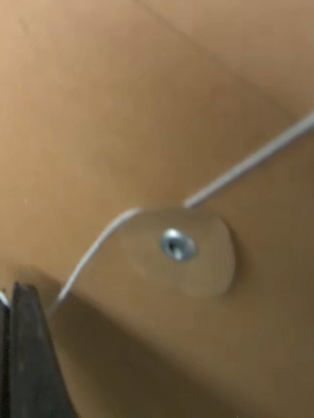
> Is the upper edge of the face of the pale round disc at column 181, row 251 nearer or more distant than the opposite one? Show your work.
Normal (right, down, forward): (-0.19, 0.51, -0.84)
Result: nearer
